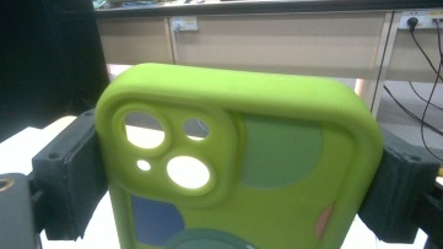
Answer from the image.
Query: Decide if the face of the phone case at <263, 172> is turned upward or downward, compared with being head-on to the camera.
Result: Downward
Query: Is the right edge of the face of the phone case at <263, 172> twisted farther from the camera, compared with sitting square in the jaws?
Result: No
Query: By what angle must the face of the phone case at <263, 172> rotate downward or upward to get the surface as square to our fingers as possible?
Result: Turn it upward by 5 deg
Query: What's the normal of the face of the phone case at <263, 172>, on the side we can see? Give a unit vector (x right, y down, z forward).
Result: x=-0.07, y=0.46, z=-0.89
